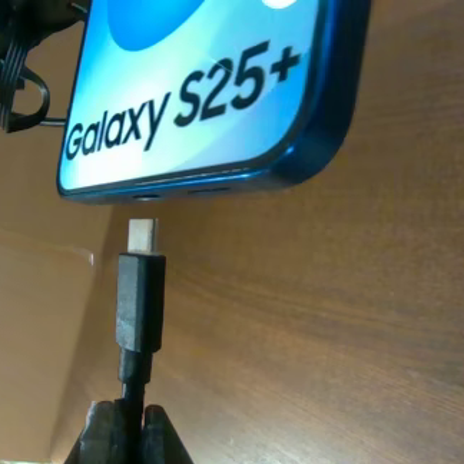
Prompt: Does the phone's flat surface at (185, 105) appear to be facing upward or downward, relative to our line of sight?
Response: Up

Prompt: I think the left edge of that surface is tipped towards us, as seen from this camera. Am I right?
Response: No

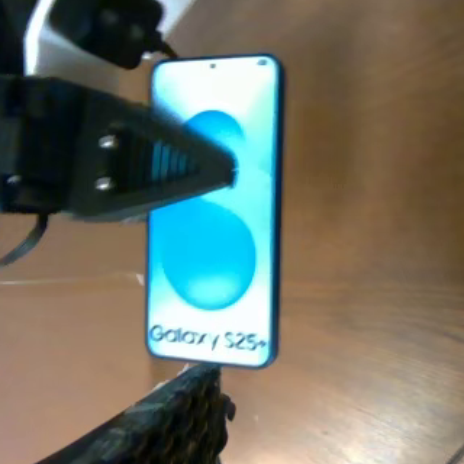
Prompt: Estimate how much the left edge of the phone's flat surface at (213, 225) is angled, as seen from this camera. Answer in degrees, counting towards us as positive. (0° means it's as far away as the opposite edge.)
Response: -35

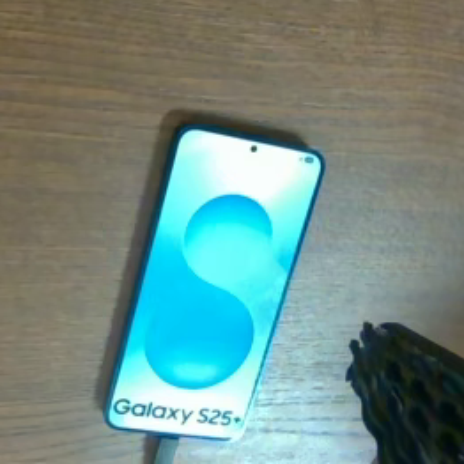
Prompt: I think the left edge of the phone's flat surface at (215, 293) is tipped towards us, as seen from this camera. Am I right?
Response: Yes

